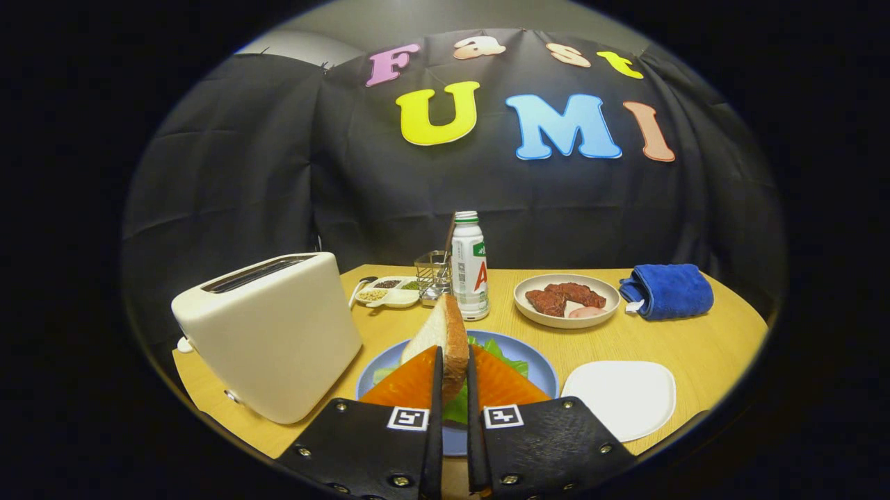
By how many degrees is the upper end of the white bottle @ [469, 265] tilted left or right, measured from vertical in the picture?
Left by 3°
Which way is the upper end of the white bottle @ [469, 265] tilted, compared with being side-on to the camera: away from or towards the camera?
Towards
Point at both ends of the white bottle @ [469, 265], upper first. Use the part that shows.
[465, 211] and [472, 320]
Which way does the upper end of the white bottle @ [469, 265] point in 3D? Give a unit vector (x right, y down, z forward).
[-0.07, -0.99, -0.13]
